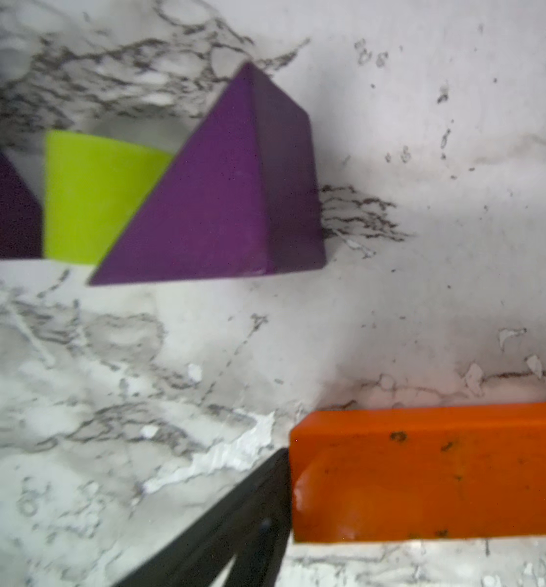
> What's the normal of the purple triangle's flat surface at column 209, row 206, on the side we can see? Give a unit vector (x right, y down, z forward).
(-0.49, 0.08, -0.87)
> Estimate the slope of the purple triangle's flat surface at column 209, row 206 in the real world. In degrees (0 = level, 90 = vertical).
1 degree
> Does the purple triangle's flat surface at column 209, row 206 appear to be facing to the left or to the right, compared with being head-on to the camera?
To the left
